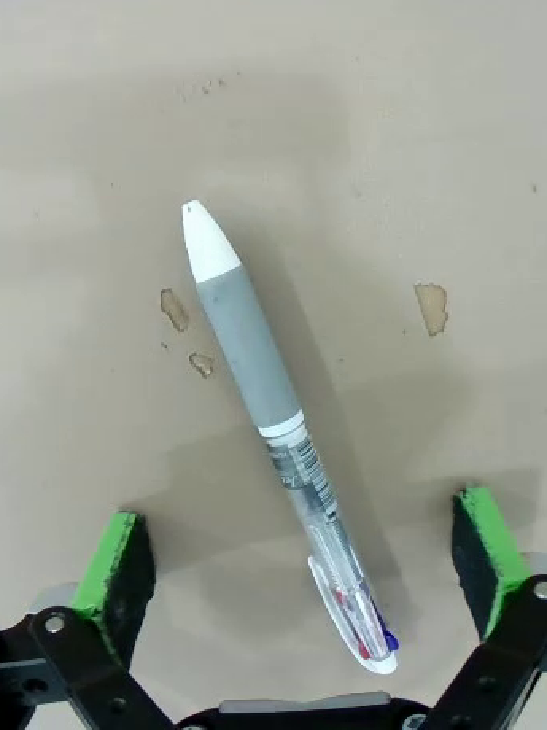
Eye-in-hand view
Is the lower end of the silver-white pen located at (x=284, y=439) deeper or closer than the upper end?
Deeper
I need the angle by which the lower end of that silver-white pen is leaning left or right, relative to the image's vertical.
22 deg right
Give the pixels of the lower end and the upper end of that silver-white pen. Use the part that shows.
(x=381, y=676) and (x=191, y=201)
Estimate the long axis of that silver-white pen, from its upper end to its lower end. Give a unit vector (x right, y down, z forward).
(0.34, 0.88, 0.32)
